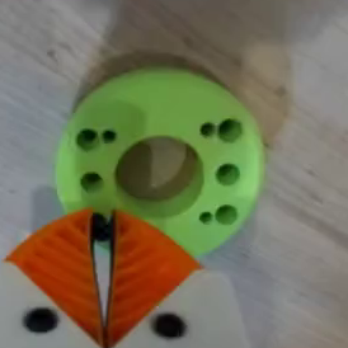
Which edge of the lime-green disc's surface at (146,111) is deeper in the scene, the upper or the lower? The lower edge.
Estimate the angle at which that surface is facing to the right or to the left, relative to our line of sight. To the right by 5 degrees.
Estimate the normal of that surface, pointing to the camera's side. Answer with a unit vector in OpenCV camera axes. [0.14, 0.32, -0.94]
